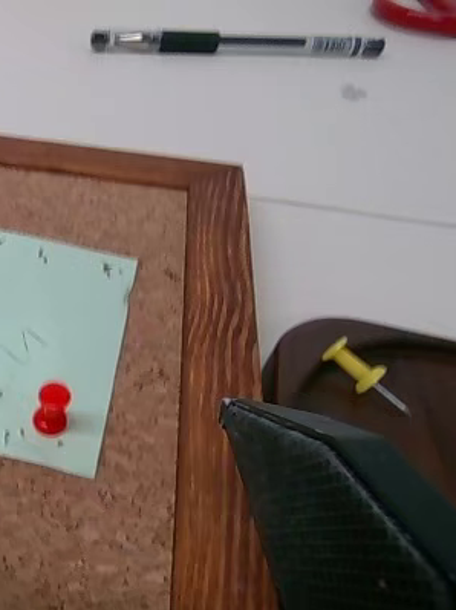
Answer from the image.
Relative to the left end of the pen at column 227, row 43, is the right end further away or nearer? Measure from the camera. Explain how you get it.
Ends: right column 383, row 47; left column 91, row 39
Axis, left to right (right, down, forward): (0.92, 0.05, 0.38)
Result: Further away.
